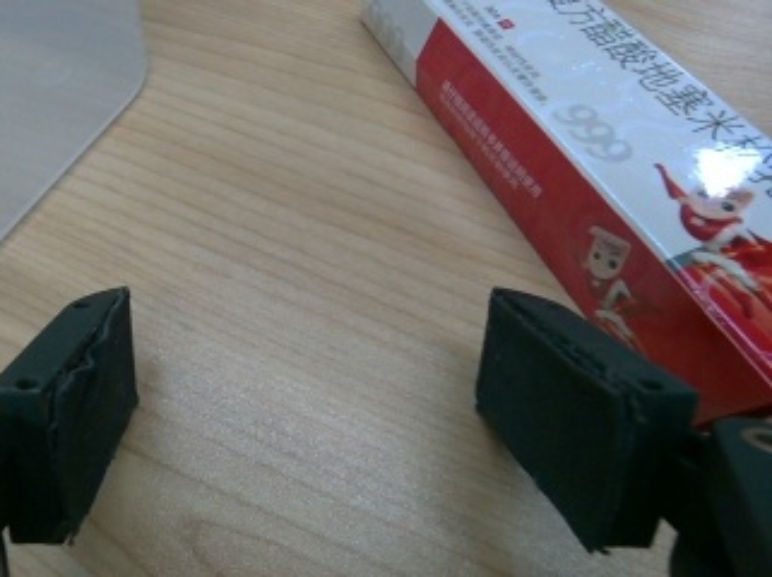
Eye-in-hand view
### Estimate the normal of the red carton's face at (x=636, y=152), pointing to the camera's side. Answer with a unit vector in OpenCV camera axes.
(0.14, -0.49, -0.86)

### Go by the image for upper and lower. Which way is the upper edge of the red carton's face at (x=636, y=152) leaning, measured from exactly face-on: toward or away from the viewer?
Away

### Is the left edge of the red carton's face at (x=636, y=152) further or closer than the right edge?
Closer

